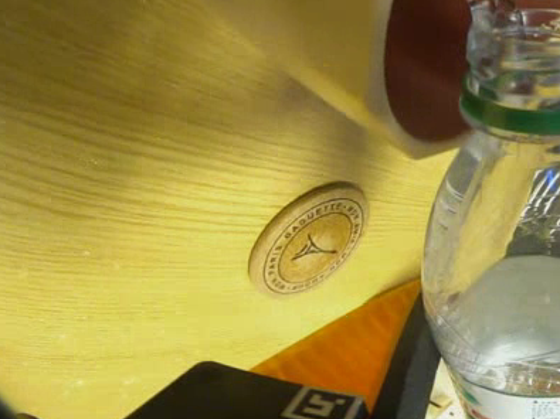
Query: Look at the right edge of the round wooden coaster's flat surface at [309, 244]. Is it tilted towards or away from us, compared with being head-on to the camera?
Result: Away
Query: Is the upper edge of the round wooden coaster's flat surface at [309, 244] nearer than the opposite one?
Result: Yep
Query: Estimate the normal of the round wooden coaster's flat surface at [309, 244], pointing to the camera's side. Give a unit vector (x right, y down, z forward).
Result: (0.61, 0.54, -0.58)
